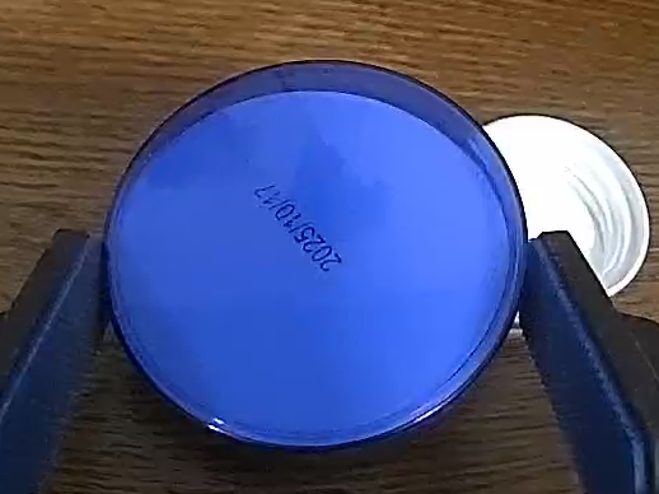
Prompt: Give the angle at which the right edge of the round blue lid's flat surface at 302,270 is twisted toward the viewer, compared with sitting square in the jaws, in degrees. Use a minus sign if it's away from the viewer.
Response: 1

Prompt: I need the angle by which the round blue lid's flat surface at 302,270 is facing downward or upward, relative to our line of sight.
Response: Up by 18 degrees

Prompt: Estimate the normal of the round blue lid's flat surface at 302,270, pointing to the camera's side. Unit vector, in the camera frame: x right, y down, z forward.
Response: x=0.01, y=-0.34, z=-0.94

